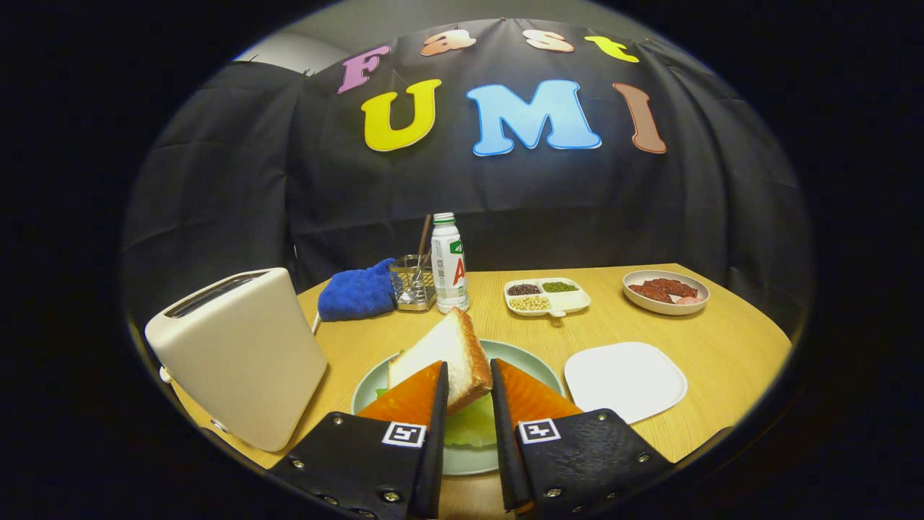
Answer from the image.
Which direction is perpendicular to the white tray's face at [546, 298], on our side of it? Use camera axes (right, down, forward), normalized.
x=-0.11, y=-0.96, z=-0.24

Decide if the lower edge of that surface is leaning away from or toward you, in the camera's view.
Toward

